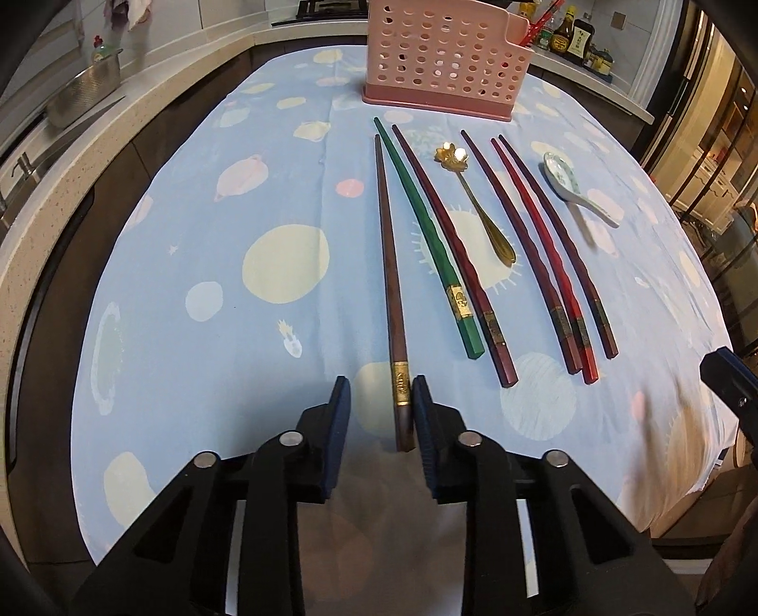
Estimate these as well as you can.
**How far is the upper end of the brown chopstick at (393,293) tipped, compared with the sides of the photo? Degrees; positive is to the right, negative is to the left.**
-5

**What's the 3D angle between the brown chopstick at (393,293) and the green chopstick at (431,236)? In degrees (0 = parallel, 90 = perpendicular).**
9 deg

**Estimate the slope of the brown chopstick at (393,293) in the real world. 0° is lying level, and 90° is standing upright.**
0 deg

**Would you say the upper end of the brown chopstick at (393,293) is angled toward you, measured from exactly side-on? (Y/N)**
N

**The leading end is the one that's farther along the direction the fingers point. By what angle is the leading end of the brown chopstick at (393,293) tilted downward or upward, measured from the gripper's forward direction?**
up by 47 deg

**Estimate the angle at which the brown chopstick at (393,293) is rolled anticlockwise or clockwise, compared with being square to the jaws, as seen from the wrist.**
anticlockwise by 4 deg

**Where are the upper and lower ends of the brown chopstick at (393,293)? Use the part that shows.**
(377,134) and (406,452)

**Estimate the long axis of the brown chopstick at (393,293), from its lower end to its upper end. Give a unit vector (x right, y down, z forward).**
(-0.05, -0.88, 0.47)

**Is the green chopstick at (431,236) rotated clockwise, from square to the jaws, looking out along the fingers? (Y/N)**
N

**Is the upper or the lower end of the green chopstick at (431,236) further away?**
upper

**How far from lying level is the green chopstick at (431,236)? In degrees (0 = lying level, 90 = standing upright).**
1 deg

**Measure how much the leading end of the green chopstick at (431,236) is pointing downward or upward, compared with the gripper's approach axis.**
up by 47 deg

